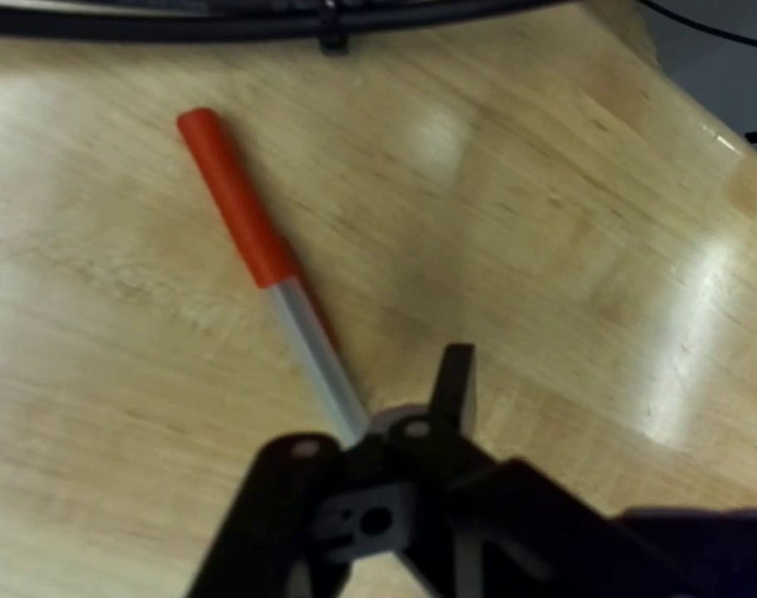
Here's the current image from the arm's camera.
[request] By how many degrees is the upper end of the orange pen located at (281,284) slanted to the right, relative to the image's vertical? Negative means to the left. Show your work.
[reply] Ends: upper (192,109); lower (361,440)
Result: -27
